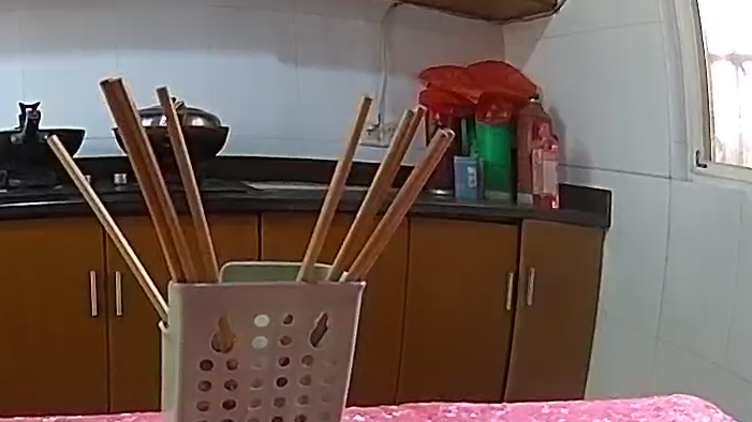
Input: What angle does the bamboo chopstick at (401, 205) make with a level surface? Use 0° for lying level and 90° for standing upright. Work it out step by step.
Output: Ends: upper (448, 128); lower (351, 282)
Axis, lower to upper (right, down, forward): x=0.54, y=-0.82, z=-0.17
Up: x=0.06, y=-1.00, z=-0.05
Result: 59°
